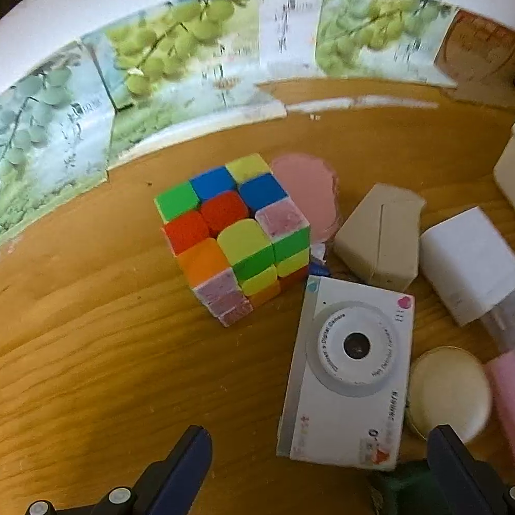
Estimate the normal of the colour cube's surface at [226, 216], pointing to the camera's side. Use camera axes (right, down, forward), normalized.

(-0.10, -0.47, -0.88)

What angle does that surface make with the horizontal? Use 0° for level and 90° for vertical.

1°.

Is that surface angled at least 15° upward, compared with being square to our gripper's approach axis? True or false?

True.

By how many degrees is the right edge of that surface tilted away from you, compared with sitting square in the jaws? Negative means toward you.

3

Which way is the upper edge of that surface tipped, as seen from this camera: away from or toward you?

Away from me.

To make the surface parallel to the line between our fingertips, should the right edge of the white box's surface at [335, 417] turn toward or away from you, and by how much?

Turn it toward me by 5°.

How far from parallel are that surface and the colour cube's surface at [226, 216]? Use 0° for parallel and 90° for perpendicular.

1°.

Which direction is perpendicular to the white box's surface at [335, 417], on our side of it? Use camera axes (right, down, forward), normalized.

(-0.08, -0.48, -0.88)

